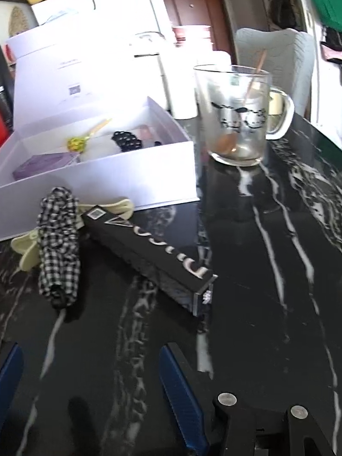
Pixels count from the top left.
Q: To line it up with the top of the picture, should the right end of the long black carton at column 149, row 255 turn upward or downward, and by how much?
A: Turn it 35° upward
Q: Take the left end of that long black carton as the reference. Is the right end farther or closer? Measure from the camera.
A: Closer
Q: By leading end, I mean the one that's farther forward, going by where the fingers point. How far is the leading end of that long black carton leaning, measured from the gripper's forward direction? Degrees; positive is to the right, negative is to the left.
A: -36
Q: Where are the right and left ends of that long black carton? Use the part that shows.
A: column 212, row 301 and column 84, row 211
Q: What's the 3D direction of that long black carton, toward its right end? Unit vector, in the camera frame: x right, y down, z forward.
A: x=0.74, y=0.42, z=-0.53
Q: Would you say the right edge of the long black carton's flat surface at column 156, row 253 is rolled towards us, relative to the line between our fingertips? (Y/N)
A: Y
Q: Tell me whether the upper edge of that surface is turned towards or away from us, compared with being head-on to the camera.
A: Away from us
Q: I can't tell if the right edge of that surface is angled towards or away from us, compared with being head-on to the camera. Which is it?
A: Towards us
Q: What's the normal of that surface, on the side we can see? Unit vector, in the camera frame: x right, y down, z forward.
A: x=-0.11, y=-0.72, z=-0.68
